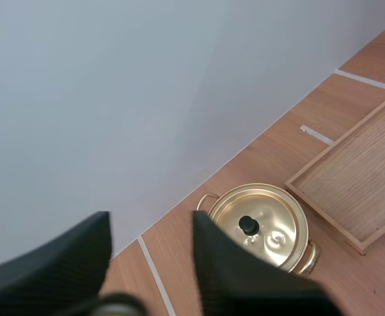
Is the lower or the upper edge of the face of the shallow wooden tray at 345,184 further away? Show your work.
Normal (right, down, forward): x=-0.46, y=-0.55, z=-0.70
Result: the upper edge

